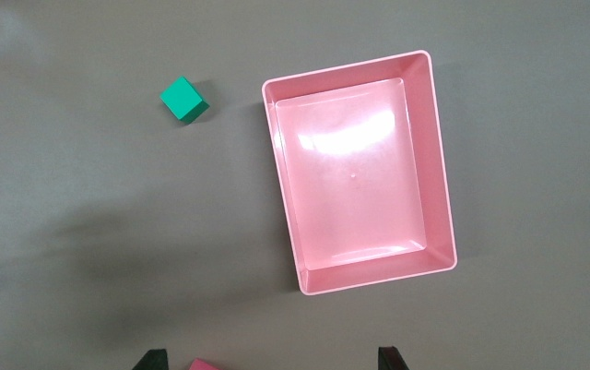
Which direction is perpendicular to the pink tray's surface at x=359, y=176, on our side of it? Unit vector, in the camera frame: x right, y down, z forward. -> [-0.03, 0.05, -1.00]
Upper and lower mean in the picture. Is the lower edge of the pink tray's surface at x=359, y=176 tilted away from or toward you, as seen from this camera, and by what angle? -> 2° away from me.
